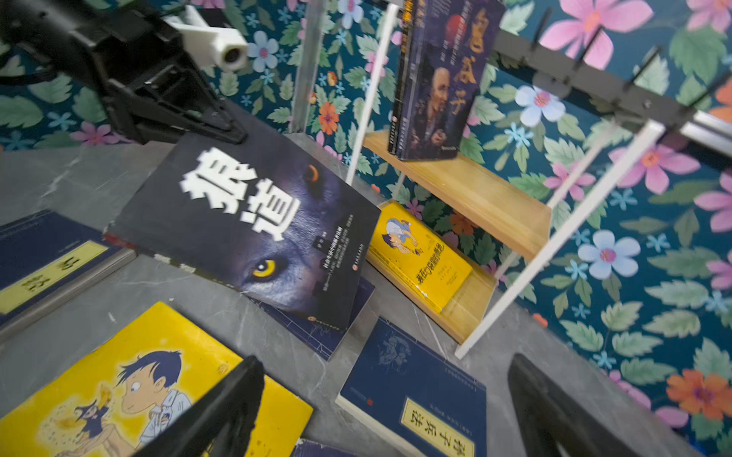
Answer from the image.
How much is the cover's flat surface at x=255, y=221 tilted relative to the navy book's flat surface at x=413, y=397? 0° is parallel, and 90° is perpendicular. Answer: 42°.
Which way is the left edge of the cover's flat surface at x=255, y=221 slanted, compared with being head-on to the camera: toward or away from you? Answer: Toward.
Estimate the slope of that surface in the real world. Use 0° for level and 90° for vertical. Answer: 38°.
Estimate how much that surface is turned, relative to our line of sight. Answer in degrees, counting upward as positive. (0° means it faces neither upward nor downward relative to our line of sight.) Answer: 12
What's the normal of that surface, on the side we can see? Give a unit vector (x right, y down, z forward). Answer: [0.57, -0.19, -0.80]
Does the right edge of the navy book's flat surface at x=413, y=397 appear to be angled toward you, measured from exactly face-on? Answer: No.
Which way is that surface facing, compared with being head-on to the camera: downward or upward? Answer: Up.
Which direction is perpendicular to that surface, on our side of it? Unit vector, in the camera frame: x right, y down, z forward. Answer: [0.33, -0.80, -0.51]
